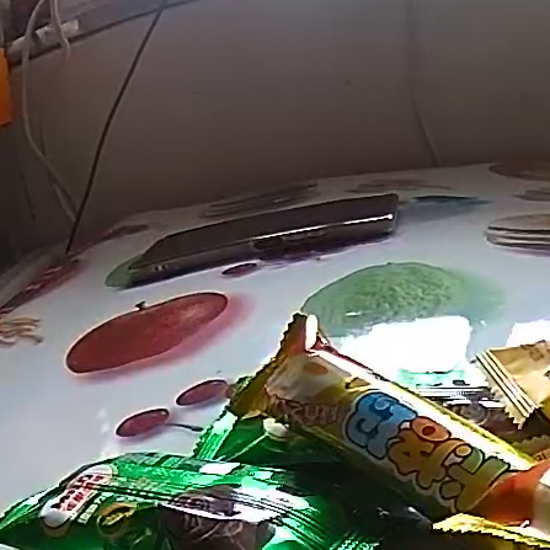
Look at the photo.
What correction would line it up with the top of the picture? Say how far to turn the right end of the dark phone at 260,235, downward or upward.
turn it 11° down

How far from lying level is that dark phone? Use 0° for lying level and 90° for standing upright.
0°

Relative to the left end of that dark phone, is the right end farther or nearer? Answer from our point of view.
nearer

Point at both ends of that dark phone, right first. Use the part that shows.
399,214 and 124,267

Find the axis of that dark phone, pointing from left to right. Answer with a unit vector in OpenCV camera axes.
[0.97, -0.14, -0.21]

